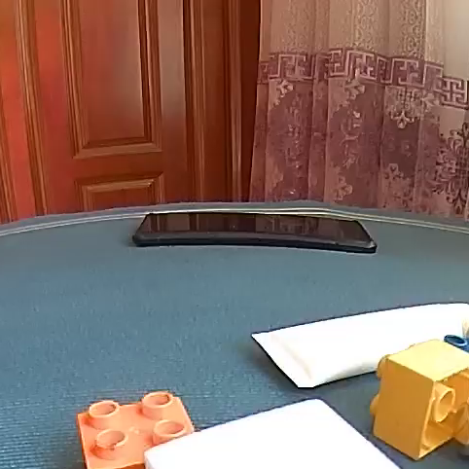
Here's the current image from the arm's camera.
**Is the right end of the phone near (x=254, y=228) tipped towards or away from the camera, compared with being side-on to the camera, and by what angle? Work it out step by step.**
Ends: right (x=376, y=237); left (x=132, y=230)
Axis, left to right (right, down, forward): x=1.00, y=0.01, z=0.05
Result: Away by 5°

